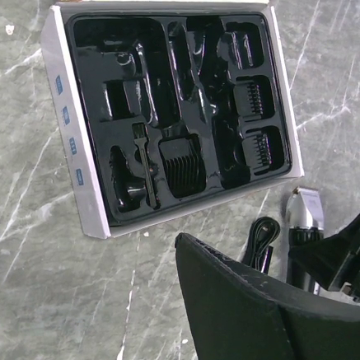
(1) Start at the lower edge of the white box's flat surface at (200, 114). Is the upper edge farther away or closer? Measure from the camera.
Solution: farther away
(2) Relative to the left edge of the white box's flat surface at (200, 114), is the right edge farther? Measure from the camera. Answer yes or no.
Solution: yes
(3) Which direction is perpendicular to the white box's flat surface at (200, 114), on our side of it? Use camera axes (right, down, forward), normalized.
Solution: (0.62, -0.09, -0.78)
